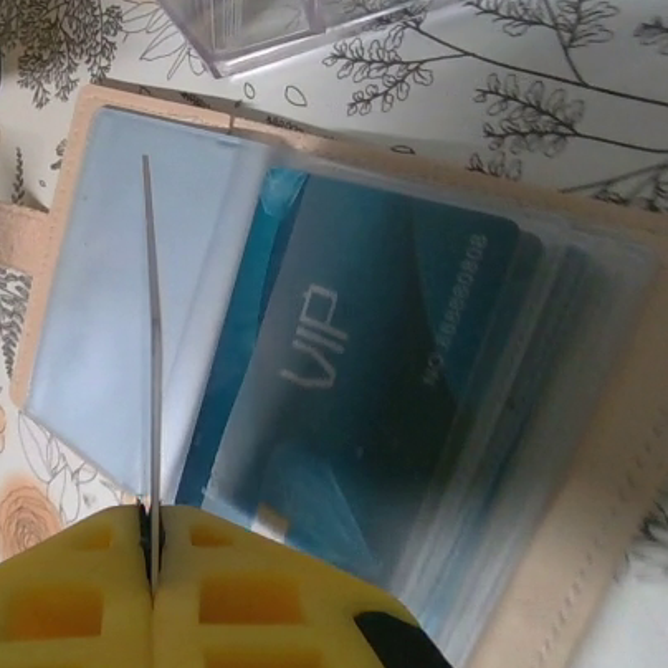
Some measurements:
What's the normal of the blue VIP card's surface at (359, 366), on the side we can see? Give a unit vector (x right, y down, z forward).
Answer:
x=-0.45, y=0.03, z=-0.89
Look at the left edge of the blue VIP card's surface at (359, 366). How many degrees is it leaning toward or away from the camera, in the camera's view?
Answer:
25 deg away from the camera
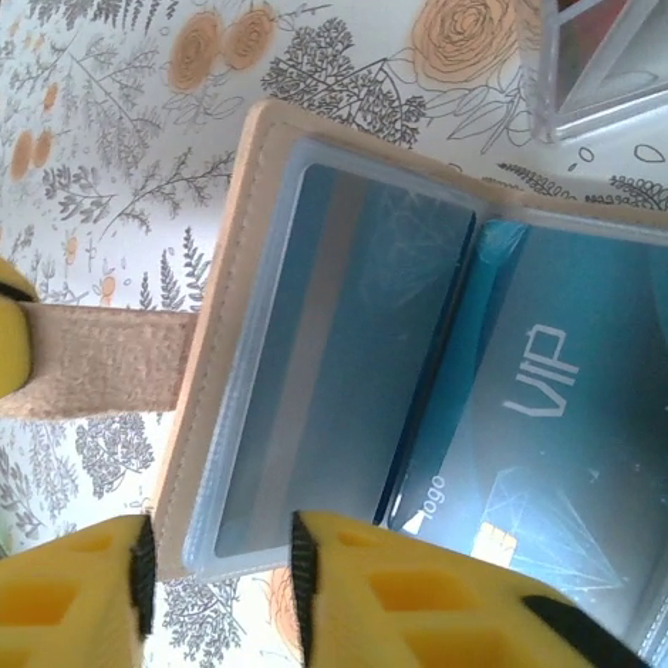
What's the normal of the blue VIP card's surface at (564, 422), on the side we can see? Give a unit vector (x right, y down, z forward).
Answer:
x=-0.62, y=-0.04, z=-0.78
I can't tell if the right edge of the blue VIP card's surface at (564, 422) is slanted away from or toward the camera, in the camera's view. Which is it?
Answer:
toward the camera
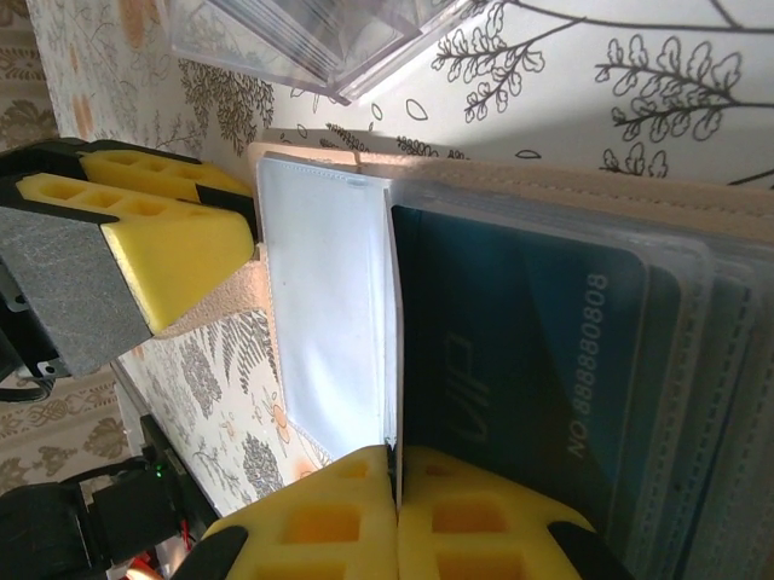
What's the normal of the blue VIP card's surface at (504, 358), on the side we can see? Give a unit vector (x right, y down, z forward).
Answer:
x=-0.79, y=0.19, z=-0.59
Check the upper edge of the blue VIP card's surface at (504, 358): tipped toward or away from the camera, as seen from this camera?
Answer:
toward the camera
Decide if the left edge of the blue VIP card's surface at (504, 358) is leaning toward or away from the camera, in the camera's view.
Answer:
away from the camera
